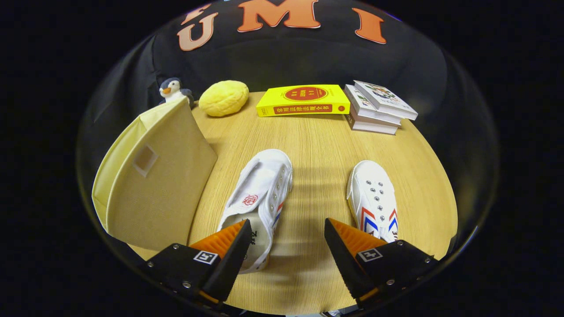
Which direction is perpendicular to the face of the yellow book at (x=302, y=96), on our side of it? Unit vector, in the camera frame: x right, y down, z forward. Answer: x=-0.19, y=-0.62, z=-0.76
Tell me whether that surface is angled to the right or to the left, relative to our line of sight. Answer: left
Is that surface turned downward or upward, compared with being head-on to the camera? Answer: up
